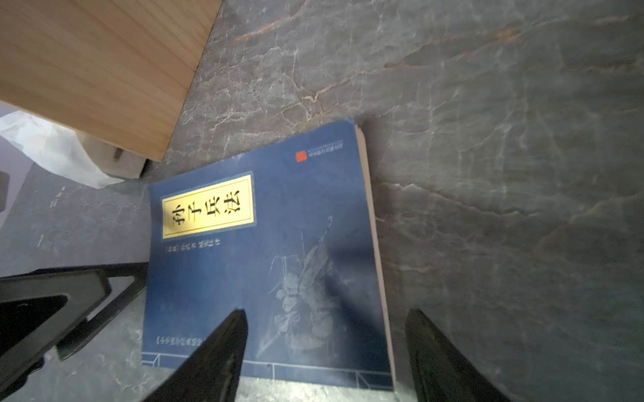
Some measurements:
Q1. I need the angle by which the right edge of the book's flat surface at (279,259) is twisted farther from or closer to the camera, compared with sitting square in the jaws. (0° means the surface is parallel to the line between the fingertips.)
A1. closer by 23 degrees

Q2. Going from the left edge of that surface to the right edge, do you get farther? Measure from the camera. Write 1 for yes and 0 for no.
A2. 0

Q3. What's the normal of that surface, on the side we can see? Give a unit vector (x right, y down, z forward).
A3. [-0.40, -0.15, -0.90]

